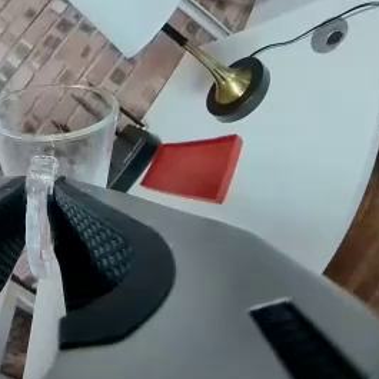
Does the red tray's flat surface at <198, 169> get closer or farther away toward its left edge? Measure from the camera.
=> Farther away.
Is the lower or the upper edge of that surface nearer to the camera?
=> Lower.
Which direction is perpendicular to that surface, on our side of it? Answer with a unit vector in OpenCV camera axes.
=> (-0.64, -0.43, -0.64)
